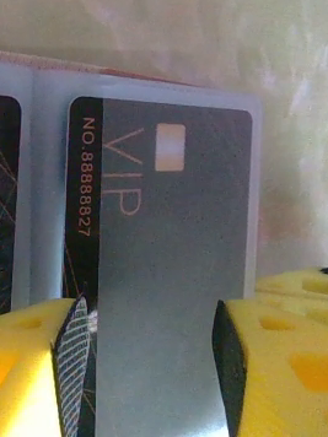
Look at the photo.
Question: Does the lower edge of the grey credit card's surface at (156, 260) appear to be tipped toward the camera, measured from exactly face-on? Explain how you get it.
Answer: Normal (right, down, forward): (0.66, 0.15, -0.73)
Result: no

